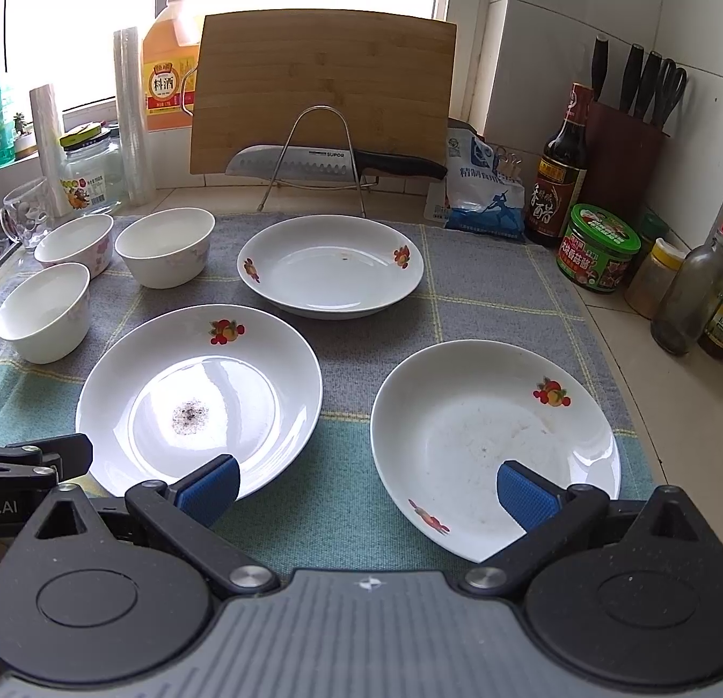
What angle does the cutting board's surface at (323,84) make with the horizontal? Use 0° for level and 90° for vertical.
71°.
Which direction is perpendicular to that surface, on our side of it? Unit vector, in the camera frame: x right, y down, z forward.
x=0.05, y=0.44, z=-0.90
